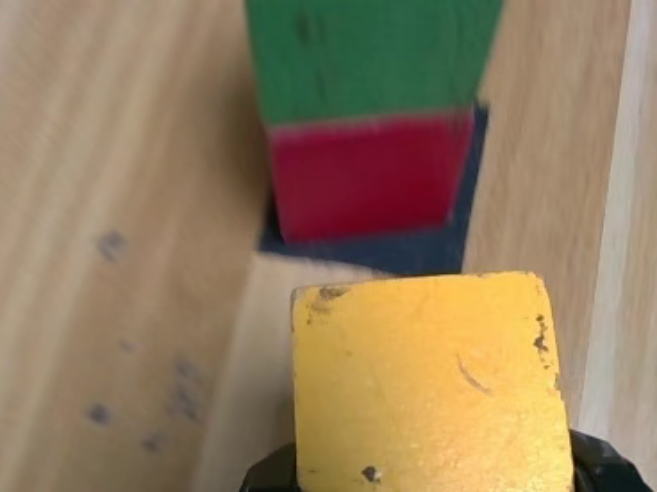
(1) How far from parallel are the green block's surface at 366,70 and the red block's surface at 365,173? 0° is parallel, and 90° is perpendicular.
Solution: 2 deg.
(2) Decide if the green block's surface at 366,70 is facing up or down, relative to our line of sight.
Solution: Down.
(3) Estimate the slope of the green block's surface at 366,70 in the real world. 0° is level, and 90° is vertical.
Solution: 86 deg.
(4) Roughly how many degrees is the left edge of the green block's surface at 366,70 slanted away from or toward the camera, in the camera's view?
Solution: Toward by 6 deg.
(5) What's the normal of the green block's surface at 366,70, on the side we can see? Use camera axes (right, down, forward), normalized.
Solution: [0.06, 0.82, -0.56]
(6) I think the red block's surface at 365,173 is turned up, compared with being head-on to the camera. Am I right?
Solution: No.
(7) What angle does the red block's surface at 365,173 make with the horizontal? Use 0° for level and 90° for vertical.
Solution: 86 deg.
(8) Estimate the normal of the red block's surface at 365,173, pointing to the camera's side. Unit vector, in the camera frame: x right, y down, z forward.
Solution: [0.08, 0.83, -0.56]
